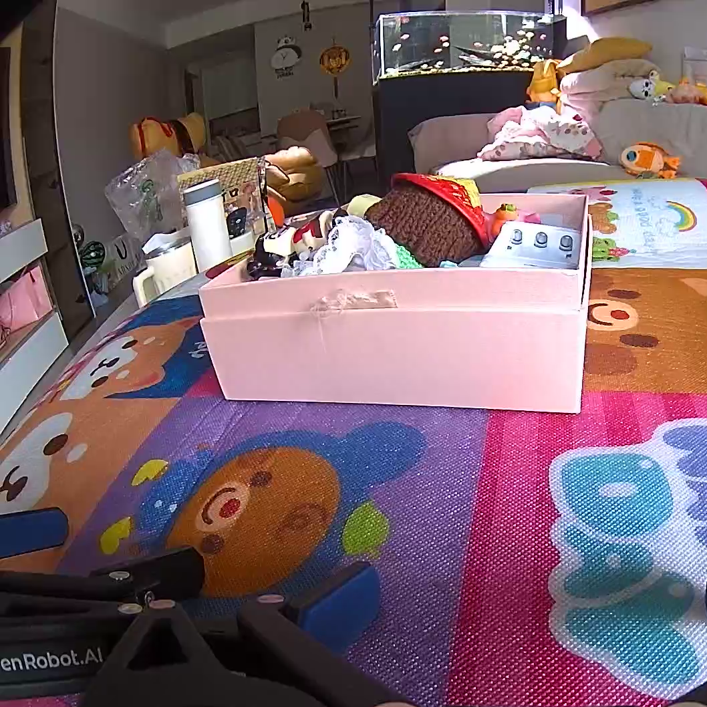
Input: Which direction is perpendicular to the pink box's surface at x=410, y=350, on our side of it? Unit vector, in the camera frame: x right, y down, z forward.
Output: [-0.40, 0.44, -0.80]
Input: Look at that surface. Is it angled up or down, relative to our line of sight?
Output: down
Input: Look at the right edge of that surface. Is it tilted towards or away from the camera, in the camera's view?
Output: towards the camera
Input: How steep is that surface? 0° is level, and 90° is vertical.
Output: 87 degrees
